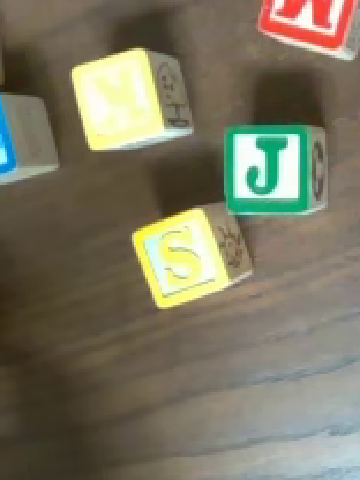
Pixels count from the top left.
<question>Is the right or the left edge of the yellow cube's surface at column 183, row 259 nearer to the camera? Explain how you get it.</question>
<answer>Normal (right, down, forward): [-0.40, 0.12, -0.91]
Result: The right edge</answer>
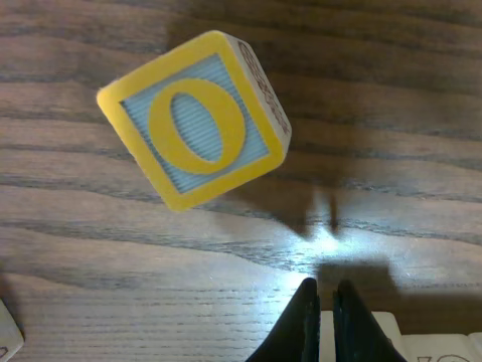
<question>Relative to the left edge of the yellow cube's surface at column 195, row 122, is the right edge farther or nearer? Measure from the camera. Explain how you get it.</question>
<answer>Normal (right, down, forward): [-0.17, 0.31, -0.93]
Result: Nearer</answer>
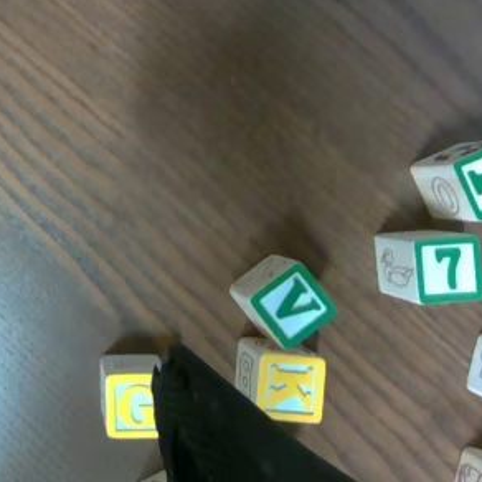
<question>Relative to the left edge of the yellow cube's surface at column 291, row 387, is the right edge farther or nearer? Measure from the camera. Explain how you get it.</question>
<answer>Normal (right, down, forward): [0.33, 0.08, -0.94]
Result: Farther</answer>
